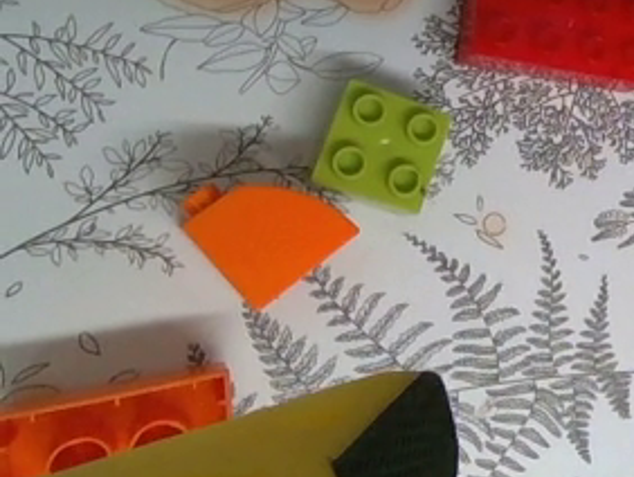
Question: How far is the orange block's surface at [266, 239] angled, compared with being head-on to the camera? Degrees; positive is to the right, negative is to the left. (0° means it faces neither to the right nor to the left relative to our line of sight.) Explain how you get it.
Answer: Normal (right, down, forward): x=0.12, y=-0.02, z=-0.99
Result: 4

